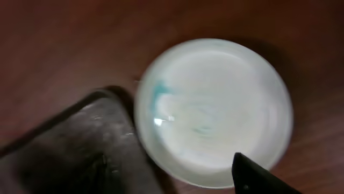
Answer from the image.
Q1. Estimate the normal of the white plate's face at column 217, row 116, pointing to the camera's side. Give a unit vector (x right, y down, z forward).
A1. (-0.28, 0.05, -0.96)

